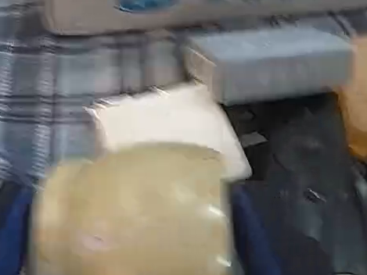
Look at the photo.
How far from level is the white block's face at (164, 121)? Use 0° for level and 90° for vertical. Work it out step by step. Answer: Normal (right, down, forward): [0.10, -0.56, -0.82]
Up: [0.11, -0.56, -0.82]
Result: 1 deg
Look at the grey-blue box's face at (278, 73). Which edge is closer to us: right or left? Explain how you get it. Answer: Normal (right, down, forward): [0.28, 0.35, -0.90]
Result: Left
